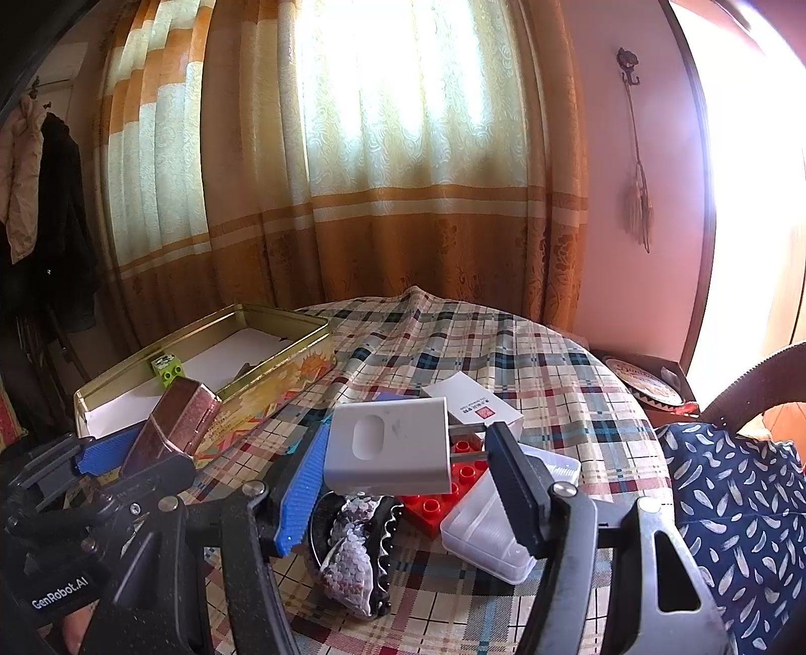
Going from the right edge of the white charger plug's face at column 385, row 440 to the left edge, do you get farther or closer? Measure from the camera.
Farther.
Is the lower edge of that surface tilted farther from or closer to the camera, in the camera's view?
Closer to the camera.
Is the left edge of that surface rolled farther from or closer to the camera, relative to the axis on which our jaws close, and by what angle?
Farther from the camera by 8°.
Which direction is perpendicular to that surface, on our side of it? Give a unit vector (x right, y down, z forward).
x=-0.15, y=-0.73, z=-0.67
